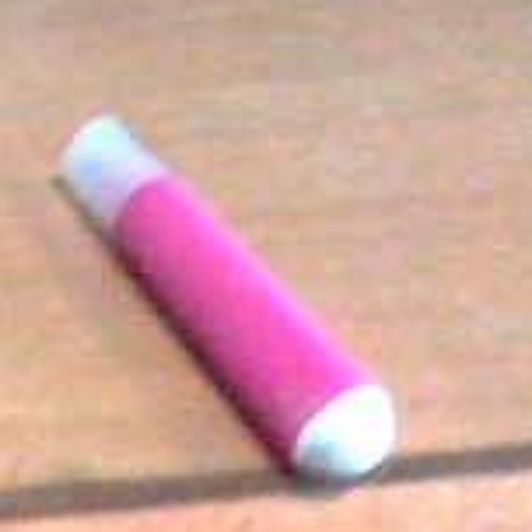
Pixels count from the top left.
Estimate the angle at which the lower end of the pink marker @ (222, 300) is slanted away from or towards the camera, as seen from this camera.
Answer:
56° towards the camera
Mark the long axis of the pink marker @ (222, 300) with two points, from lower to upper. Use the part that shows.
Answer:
(372, 470) and (75, 134)
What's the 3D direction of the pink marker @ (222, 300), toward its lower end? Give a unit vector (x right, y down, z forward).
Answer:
x=0.39, y=0.42, z=-0.82
